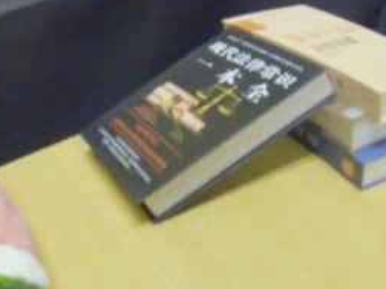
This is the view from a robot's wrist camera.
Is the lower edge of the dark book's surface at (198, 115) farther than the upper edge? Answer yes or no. No.
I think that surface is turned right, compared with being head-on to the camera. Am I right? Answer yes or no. No.
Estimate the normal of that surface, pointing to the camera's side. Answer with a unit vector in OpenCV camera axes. [-0.40, -0.63, -0.66]
